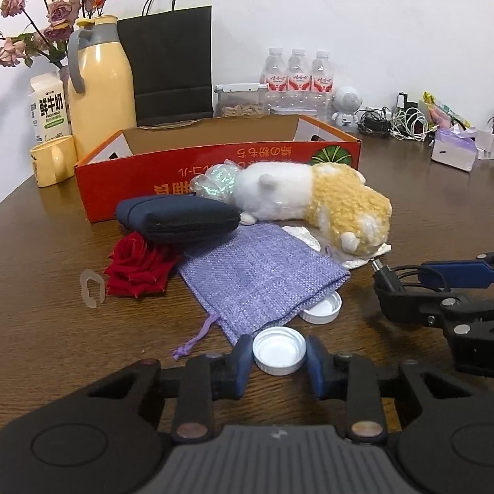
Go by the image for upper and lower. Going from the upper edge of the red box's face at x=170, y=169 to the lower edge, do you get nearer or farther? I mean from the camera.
farther

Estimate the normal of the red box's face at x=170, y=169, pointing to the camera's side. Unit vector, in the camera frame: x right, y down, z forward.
[0.17, 0.58, -0.80]

